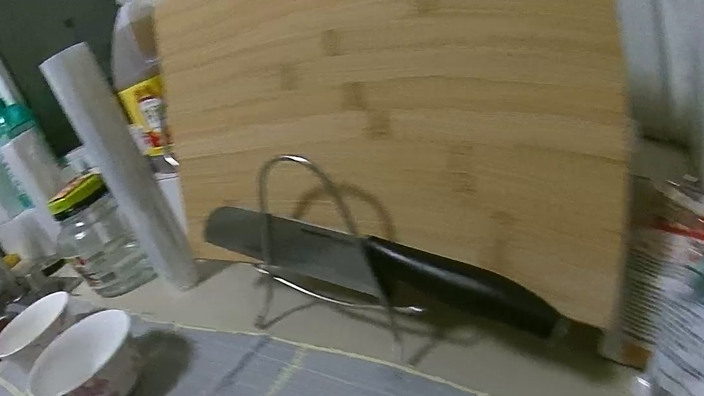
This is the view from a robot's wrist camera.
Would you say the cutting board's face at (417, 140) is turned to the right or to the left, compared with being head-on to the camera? left
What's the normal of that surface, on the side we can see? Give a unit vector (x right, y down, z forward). [-0.54, 0.13, -0.83]
